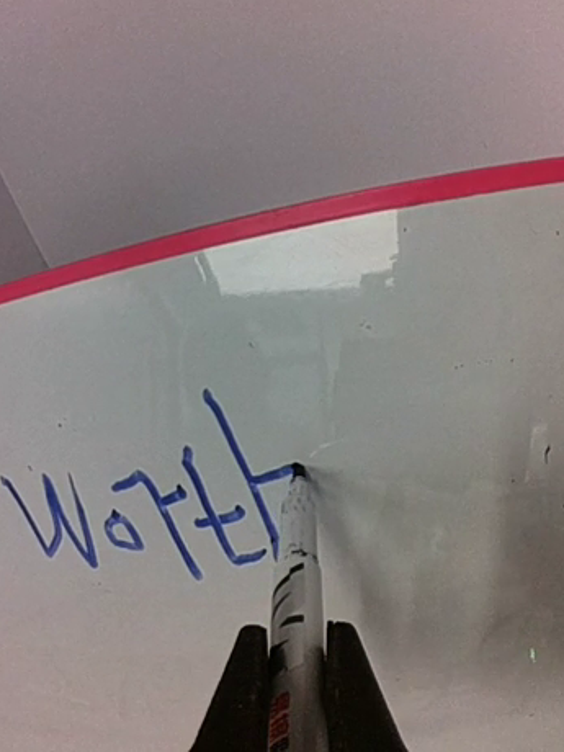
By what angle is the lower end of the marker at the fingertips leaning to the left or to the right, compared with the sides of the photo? 1 degree left.
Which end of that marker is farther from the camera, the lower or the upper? Upper.
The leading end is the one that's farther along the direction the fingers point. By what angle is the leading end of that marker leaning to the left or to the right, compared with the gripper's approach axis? 0 degrees.
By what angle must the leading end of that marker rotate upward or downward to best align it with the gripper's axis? Turn it 12 degrees up.
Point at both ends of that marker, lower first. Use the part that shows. x=296, y=751 and x=299, y=463
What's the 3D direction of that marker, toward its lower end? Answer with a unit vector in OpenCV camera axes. (-0.03, 0.27, -0.96)
